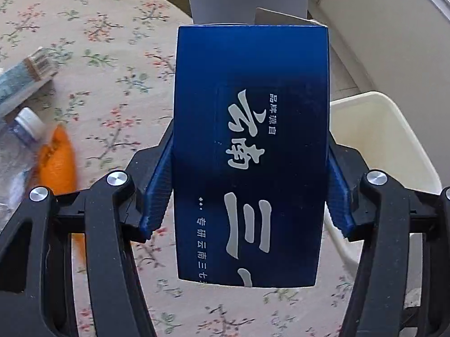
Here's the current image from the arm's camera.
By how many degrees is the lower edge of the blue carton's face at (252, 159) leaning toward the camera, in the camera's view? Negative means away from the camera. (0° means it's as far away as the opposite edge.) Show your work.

Normal (right, down, forward): (-0.19, 0.17, -0.97)
Result: -8

